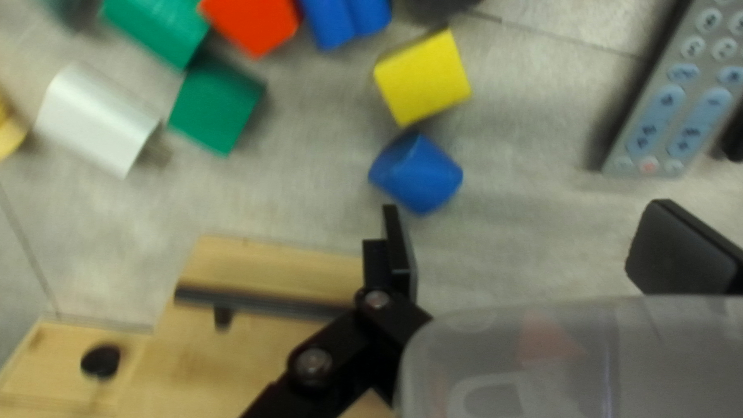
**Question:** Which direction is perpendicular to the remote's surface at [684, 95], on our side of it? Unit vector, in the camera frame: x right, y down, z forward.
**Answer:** [-0.09, 0.71, -0.70]

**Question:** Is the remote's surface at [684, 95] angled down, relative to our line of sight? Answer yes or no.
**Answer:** Yes

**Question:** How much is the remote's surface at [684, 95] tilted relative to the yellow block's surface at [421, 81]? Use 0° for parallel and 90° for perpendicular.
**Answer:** 5°

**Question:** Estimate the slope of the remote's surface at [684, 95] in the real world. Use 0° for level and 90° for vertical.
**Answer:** 3°

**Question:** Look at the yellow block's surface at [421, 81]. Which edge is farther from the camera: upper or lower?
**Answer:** Lower

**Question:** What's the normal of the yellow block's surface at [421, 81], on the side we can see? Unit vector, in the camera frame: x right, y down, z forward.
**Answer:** [-0.05, 0.65, -0.76]

